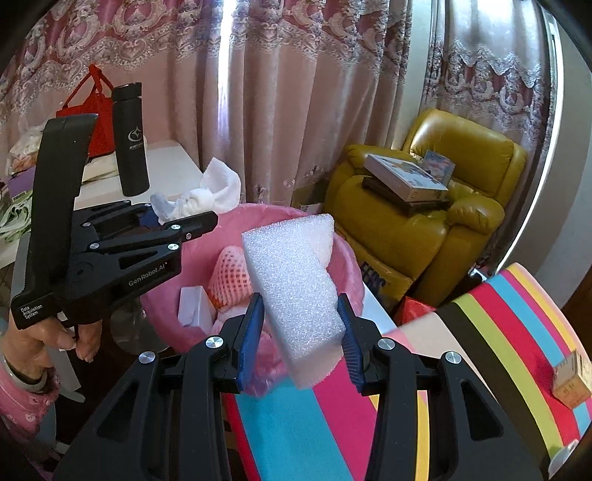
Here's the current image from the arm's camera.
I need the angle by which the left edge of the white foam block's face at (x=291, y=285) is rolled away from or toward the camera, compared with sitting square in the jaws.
Toward the camera by 4 degrees.

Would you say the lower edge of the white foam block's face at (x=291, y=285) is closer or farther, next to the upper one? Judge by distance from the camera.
Closer.

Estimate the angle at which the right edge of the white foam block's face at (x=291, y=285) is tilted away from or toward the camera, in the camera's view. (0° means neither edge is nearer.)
Away from the camera by 3 degrees.

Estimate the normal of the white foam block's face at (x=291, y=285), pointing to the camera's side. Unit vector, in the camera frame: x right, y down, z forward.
x=0.06, y=-0.71, z=-0.70

